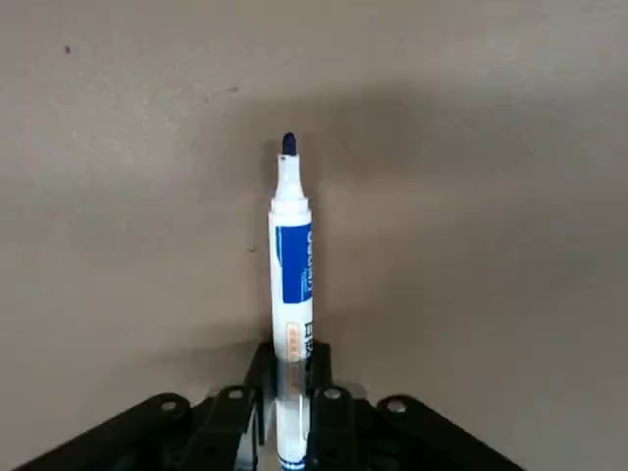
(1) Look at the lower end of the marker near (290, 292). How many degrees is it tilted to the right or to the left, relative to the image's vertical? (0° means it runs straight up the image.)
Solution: 1 degree to the right.
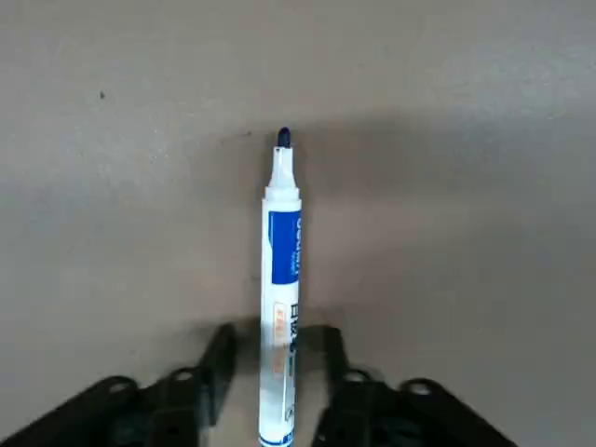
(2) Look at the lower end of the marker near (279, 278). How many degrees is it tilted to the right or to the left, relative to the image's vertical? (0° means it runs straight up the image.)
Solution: 2 degrees to the left.
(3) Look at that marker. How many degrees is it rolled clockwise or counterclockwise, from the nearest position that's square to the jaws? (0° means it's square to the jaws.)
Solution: 3 degrees clockwise.
